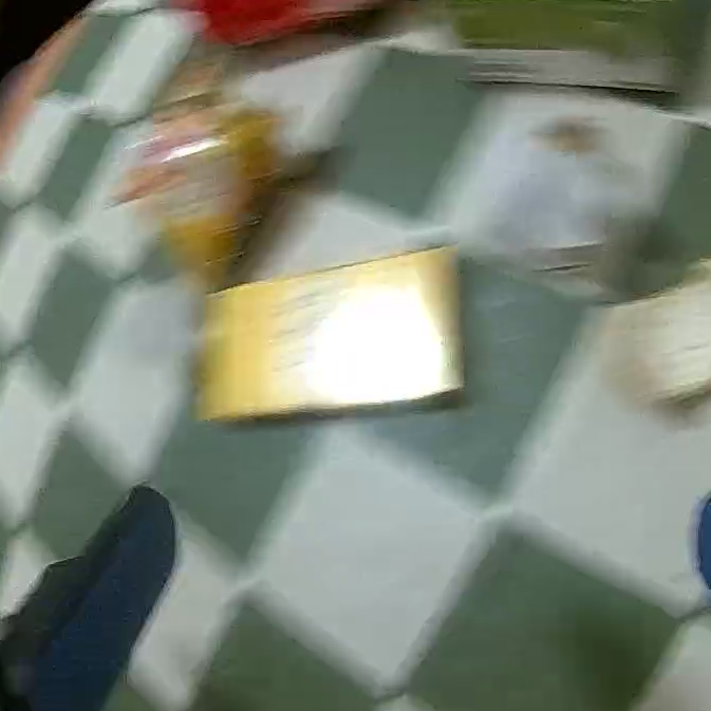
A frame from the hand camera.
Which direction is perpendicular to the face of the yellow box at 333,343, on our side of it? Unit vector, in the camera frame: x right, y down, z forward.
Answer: [-0.45, -0.21, -0.87]
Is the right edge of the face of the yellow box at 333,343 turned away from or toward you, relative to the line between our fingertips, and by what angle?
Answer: toward me by 20 degrees
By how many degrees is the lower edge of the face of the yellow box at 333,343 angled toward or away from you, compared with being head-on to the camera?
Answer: toward me by 15 degrees
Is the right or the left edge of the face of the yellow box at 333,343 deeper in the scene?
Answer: the left edge
